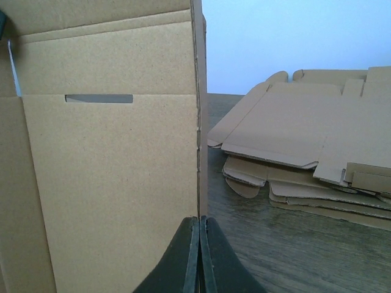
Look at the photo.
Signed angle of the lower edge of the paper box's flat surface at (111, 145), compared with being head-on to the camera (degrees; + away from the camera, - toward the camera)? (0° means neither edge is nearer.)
18
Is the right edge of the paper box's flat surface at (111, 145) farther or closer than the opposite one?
closer
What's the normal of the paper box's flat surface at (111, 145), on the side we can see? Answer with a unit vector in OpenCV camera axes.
[-0.31, 0.25, -0.92]
